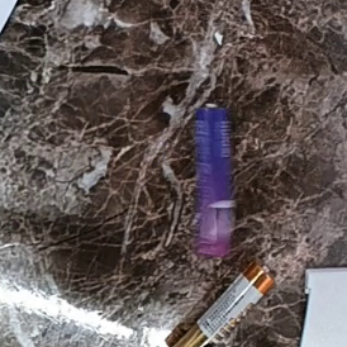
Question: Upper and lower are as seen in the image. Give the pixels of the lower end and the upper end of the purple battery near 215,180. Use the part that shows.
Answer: 214,256 and 211,105

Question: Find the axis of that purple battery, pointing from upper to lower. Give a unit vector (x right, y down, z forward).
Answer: x=0.03, y=1.00, z=0.08

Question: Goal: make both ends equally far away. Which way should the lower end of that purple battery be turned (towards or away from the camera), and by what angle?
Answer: Turn it towards the camera by 6°.

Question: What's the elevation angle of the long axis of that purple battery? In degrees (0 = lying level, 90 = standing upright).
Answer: 1°.

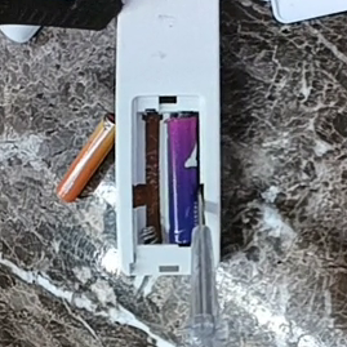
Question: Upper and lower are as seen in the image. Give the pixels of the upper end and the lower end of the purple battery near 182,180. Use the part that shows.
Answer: 183,116 and 182,244

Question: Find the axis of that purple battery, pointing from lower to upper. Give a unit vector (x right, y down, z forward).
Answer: x=0.01, y=-1.00, z=0.00

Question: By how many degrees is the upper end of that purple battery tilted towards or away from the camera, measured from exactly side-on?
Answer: Towards by 1°.

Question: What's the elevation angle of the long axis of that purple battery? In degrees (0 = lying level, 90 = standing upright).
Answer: 0°.

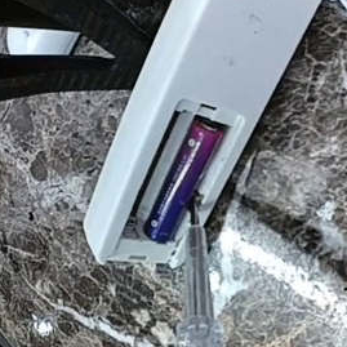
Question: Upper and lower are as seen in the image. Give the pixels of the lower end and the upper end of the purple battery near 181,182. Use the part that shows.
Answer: 154,241 and 209,123

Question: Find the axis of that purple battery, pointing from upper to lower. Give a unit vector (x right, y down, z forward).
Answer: x=-0.38, y=0.85, z=0.37

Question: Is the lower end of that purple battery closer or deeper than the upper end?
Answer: Deeper.

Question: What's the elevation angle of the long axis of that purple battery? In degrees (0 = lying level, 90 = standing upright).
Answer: 0°.

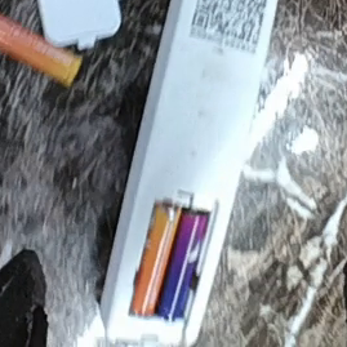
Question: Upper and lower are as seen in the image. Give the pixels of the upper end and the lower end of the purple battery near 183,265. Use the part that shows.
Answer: 197,211 and 168,319

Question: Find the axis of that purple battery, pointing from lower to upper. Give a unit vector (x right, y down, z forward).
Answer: x=0.23, y=-0.96, z=-0.18

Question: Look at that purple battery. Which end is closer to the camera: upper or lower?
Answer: Upper.

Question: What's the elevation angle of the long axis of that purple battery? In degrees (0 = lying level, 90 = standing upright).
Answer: 2°.

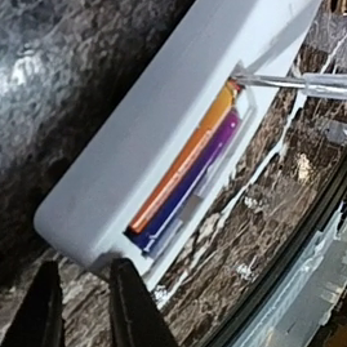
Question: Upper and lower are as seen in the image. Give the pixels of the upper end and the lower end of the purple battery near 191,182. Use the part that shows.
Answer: 238,111 and 140,249

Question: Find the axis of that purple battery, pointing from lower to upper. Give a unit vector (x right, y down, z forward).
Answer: x=0.57, y=-0.78, z=0.25

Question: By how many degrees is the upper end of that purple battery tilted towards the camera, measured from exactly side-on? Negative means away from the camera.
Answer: -16

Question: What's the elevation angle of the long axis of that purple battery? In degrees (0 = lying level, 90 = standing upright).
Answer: 2°.

